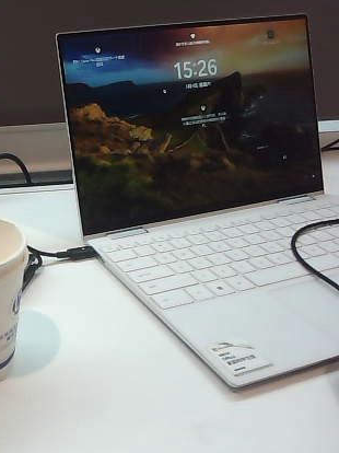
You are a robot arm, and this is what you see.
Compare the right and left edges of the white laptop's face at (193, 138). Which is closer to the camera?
left
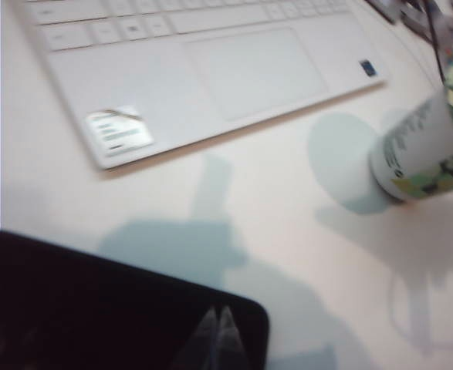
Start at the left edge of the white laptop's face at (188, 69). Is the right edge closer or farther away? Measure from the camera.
farther away
